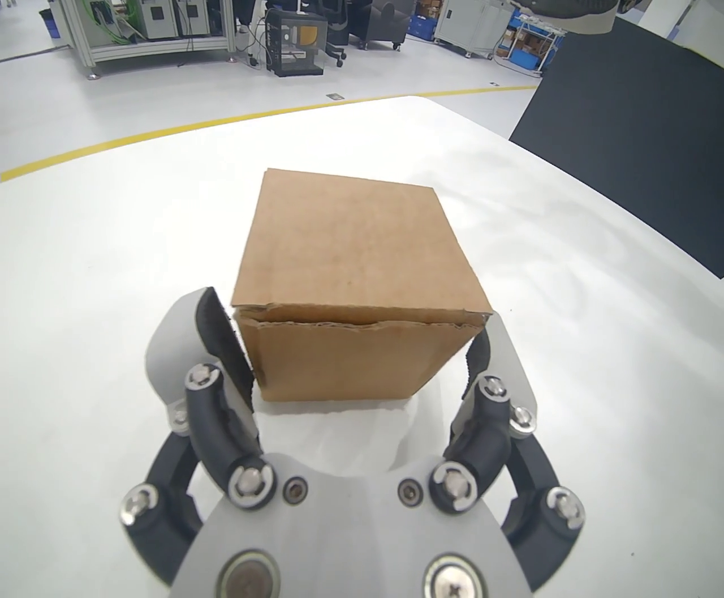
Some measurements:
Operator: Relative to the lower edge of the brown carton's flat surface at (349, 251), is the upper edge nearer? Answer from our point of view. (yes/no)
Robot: no
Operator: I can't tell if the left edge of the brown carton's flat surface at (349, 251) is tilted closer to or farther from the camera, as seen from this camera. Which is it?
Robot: closer to the camera
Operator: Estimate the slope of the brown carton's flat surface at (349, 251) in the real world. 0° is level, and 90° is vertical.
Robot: 5°
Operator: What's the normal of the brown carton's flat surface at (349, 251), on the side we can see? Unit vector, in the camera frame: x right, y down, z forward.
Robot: (0.16, -0.66, -0.74)
